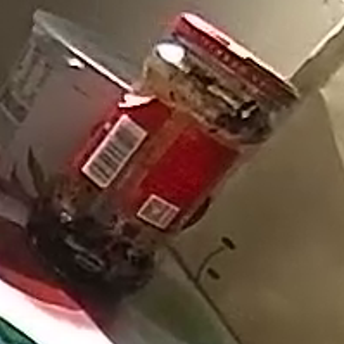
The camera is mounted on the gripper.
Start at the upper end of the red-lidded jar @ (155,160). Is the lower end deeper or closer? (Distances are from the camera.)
deeper
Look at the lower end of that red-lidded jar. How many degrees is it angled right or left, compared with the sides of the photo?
39° left
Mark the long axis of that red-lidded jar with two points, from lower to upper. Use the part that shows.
(64,274) and (248,50)
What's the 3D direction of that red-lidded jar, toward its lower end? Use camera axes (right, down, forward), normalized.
[-0.61, 0.77, 0.18]
